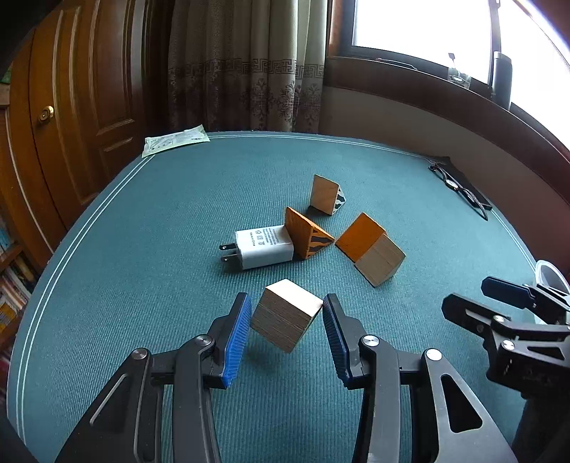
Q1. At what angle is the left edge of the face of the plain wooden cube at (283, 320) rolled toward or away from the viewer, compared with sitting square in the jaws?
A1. away by 27 deg

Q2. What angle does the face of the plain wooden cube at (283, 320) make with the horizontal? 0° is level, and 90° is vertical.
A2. 61 deg

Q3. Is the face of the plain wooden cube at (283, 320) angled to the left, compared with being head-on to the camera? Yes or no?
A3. yes

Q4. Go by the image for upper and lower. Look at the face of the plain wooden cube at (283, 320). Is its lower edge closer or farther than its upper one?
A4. farther

